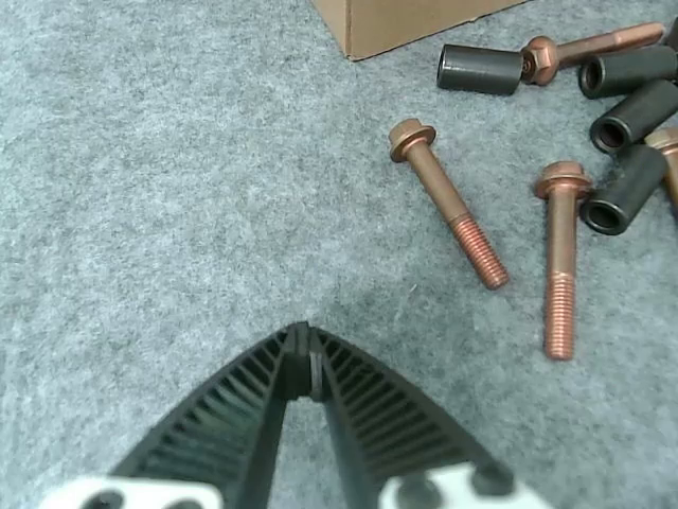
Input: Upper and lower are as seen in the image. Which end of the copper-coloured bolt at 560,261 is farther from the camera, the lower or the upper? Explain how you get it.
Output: Ends: upper 562,162; lower 559,360
Axis, lower to upper (right, down, forward): [0.16, -0.93, 0.32]
Result: The upper end.
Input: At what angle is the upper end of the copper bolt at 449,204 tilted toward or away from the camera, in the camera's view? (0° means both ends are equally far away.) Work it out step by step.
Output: Ends: upper 399,123; lower 500,286
Axis, lower to upper (right, down, forward): [-0.43, -0.85, 0.30]
Result: Away from the camera by 17 degrees.
